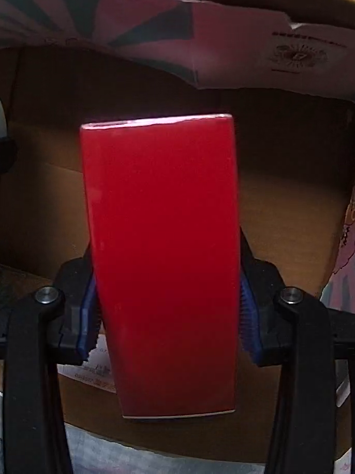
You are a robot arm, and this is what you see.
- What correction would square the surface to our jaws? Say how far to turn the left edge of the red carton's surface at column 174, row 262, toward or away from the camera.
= turn it toward the camera by 2 degrees
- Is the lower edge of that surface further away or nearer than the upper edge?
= further away
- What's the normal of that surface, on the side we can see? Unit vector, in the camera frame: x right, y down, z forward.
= x=0.01, y=0.26, z=-0.97
